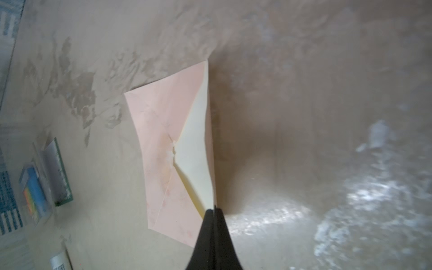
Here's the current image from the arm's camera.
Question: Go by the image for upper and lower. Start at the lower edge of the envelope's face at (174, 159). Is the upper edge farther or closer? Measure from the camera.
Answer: closer

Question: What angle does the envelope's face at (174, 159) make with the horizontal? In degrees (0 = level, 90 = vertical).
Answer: 3°

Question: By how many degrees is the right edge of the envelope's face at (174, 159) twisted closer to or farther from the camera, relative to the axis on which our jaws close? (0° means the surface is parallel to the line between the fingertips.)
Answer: closer to the camera by 30°

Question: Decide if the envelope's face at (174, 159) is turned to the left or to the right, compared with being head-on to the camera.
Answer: to the left

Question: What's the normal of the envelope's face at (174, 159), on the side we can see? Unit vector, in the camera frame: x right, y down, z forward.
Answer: x=-0.48, y=0.11, z=-0.87

